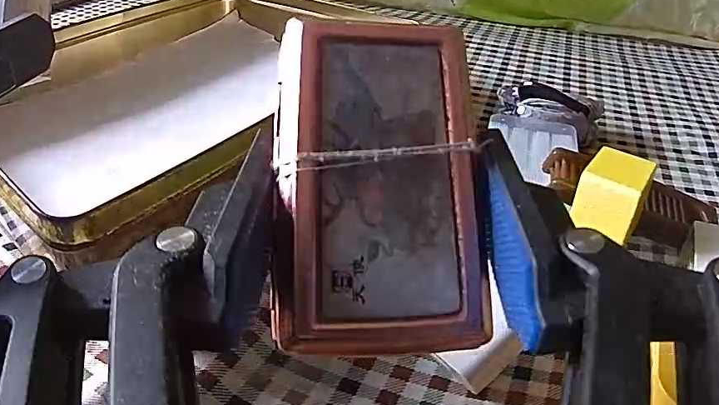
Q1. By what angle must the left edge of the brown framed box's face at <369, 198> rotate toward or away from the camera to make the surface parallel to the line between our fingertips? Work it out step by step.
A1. Normal (right, down, forward): x=0.02, y=-0.11, z=-0.99
Line between the fingertips: x=1.00, y=0.01, z=-0.03
Result: Turn it 3° away from the camera

